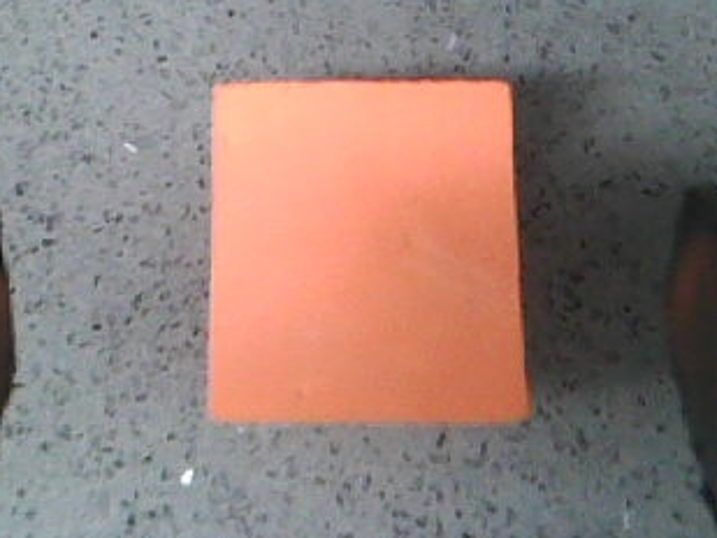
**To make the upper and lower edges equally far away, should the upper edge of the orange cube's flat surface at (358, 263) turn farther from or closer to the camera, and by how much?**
Turn it 7° closer to the camera

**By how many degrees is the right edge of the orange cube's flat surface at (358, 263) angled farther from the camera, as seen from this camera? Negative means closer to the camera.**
2

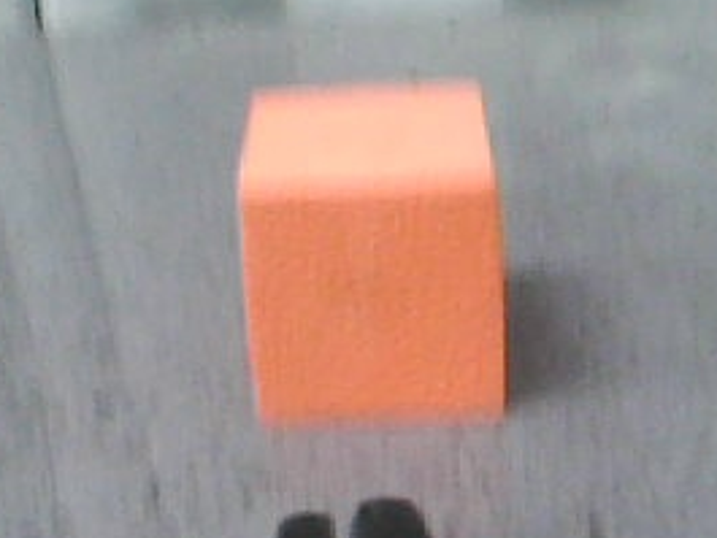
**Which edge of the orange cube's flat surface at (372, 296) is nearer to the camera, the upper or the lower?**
Upper

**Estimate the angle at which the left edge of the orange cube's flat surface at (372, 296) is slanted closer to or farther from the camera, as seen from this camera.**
0°

